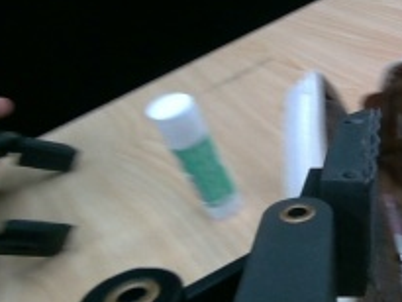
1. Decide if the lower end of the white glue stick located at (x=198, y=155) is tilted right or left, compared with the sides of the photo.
right
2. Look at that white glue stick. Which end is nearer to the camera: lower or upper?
the upper end
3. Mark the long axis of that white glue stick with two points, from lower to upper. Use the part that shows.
(x=230, y=214) and (x=165, y=94)
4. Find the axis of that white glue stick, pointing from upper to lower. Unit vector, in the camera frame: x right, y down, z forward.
(0.36, 0.73, 0.58)
